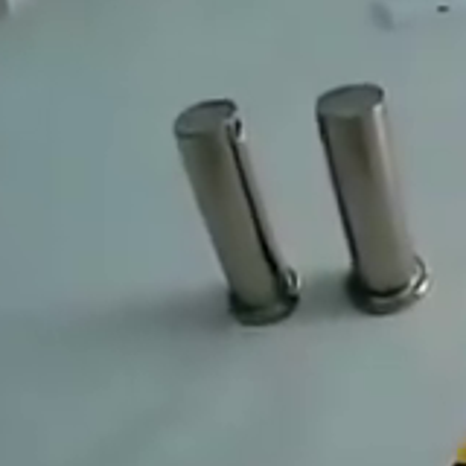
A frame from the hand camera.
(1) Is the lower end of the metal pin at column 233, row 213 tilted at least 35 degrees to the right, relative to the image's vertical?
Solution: no
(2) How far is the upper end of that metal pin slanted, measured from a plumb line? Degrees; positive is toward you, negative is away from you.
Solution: -2
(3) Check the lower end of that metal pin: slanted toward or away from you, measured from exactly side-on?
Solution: away
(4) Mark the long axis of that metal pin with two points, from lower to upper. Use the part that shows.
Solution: column 274, row 320 and column 200, row 102
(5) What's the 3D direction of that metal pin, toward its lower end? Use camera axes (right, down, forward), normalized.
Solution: [0.29, 0.79, 0.54]
